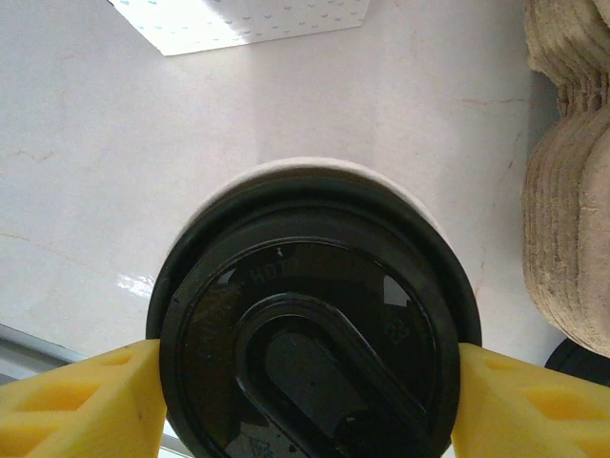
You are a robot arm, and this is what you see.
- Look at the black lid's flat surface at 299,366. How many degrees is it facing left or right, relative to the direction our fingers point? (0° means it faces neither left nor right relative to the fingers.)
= Left by 5 degrees.
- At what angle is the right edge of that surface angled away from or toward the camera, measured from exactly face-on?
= Toward the camera by 6 degrees.
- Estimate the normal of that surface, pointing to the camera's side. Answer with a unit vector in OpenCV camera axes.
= x=-0.08, y=0.03, z=-1.00
